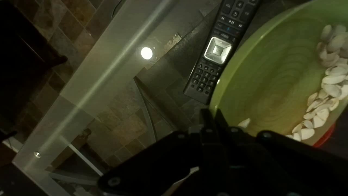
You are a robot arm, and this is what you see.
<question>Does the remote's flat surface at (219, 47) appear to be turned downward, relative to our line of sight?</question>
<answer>yes</answer>
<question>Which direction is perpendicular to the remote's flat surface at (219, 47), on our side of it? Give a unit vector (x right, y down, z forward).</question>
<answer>[-0.33, 0.40, -0.86]</answer>
